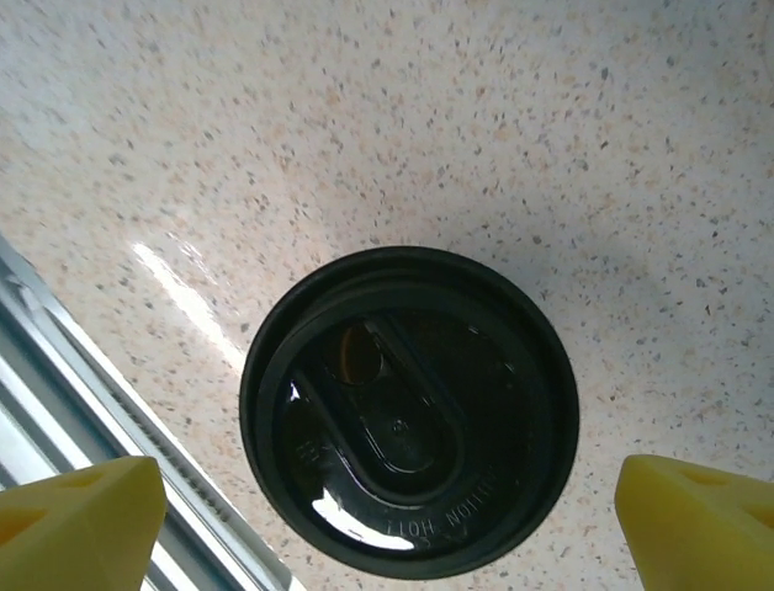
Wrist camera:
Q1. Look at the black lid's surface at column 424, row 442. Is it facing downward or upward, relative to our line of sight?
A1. Down

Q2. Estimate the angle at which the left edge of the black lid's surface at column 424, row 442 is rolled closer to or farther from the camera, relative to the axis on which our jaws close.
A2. Farther by 6 degrees

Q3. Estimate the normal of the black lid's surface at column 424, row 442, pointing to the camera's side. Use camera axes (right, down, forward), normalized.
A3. (-0.10, 0.09, -0.99)

